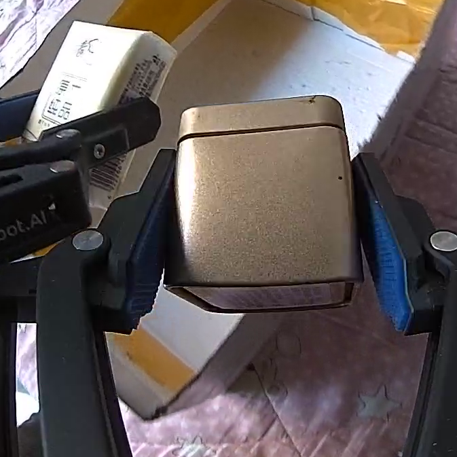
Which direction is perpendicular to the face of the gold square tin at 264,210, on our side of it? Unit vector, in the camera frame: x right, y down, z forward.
[-0.21, -0.23, -0.95]
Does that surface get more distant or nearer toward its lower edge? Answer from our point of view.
nearer
